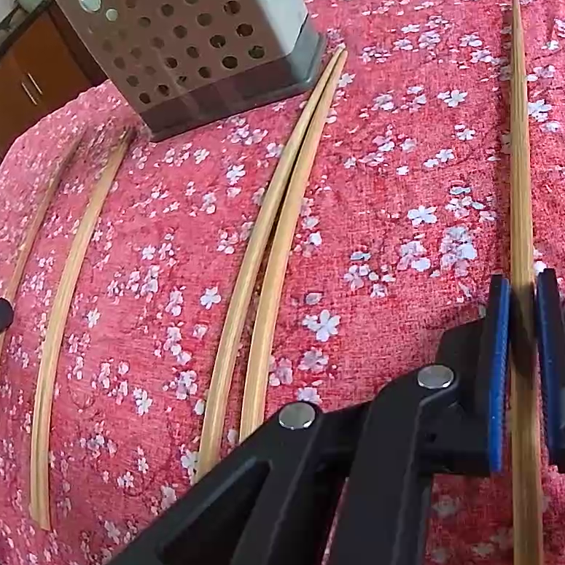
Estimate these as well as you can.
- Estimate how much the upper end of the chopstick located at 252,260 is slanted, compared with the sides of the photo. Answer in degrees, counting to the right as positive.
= 17
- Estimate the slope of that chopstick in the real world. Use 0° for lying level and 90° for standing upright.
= 0°.
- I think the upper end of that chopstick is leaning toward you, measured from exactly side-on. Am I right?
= No.
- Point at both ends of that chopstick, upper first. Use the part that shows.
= 340,46 and 205,483
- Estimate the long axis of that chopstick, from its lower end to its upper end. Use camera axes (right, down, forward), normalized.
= x=0.27, y=-0.89, z=0.37
